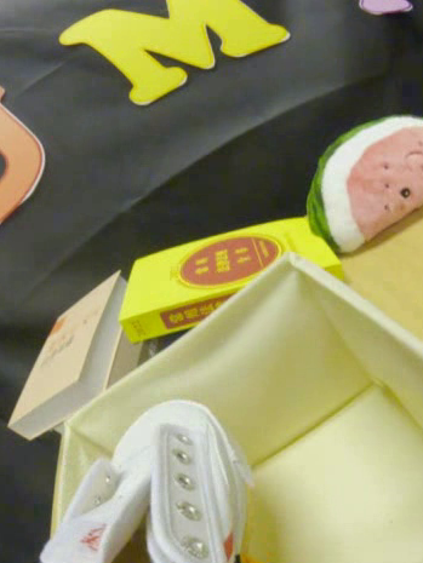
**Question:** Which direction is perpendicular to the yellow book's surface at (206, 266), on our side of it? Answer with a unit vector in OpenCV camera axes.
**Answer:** [-0.28, -0.80, -0.54]

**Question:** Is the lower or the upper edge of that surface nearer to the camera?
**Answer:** Lower.

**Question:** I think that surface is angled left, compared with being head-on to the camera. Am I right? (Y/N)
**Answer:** Y

